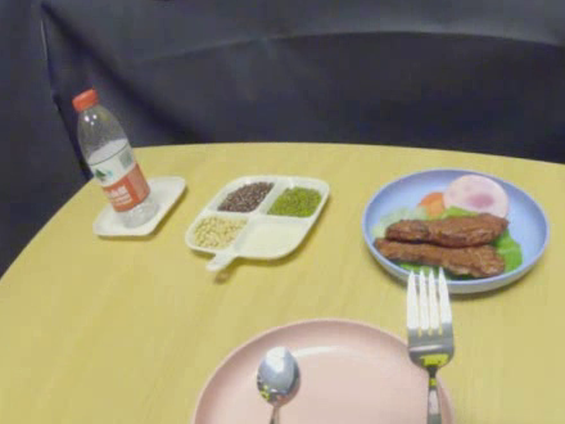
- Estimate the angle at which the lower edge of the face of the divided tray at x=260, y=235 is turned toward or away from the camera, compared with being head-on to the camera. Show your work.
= Normal (right, down, forward): x=-0.20, y=-0.77, z=-0.61
Result: toward the camera by 49 degrees
